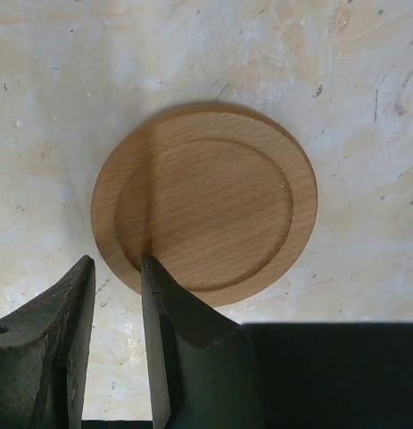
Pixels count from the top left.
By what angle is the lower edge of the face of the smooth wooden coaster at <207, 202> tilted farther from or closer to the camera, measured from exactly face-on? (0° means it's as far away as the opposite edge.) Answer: 25 degrees farther.
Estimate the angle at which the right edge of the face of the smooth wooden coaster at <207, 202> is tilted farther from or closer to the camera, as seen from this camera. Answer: 8 degrees farther.
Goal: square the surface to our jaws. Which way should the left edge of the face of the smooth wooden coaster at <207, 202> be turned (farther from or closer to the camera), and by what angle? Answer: Turn it 5 degrees closer to the camera.
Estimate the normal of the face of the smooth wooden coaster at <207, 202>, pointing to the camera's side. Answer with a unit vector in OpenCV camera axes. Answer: [0.12, 0.45, -0.88]
